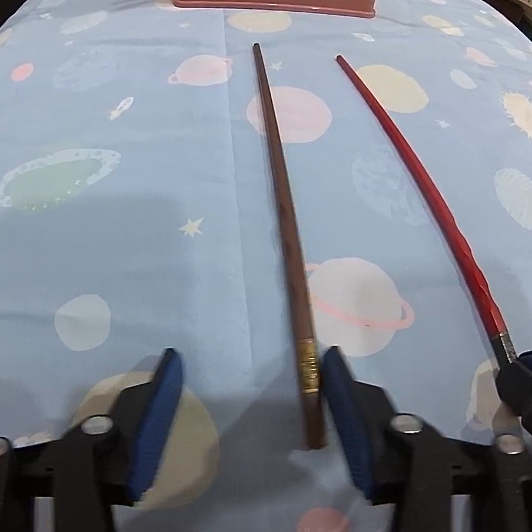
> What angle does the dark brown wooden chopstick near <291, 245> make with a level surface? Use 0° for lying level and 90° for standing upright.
1 degree
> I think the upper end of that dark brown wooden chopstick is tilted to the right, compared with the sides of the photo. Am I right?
nope
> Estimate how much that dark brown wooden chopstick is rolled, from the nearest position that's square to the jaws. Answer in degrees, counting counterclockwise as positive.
6
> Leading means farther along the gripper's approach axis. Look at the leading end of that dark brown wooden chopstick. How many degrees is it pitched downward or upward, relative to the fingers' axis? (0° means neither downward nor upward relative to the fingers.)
47 degrees upward
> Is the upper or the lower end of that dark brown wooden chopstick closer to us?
the lower end
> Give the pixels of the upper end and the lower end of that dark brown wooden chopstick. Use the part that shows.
<255, 43> and <317, 448>
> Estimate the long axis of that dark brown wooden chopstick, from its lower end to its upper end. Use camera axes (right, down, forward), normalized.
[-0.10, -0.89, 0.44]
